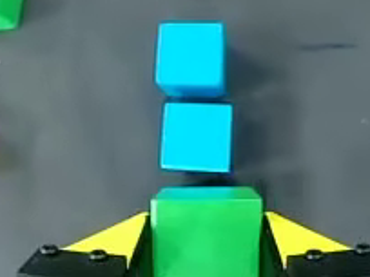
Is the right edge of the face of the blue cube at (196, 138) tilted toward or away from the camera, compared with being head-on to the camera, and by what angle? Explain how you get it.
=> Normal (right, down, forward): x=-0.14, y=-0.09, z=-0.99
Result: 6 degrees toward
